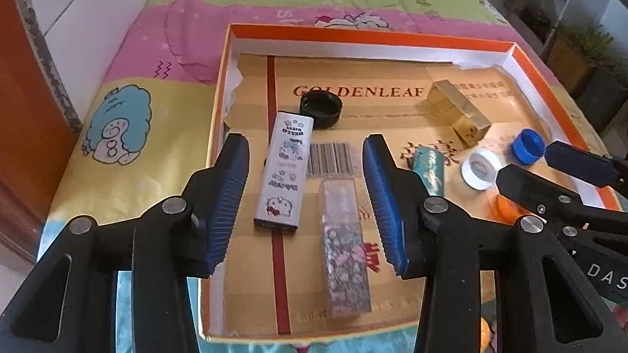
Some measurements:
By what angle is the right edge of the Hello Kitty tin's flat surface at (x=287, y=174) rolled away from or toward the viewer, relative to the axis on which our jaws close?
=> 8° away
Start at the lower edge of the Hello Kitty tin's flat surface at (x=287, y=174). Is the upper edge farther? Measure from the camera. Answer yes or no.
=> yes
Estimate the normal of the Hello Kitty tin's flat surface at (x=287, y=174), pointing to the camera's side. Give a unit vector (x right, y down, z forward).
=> [0.17, -0.42, -0.89]
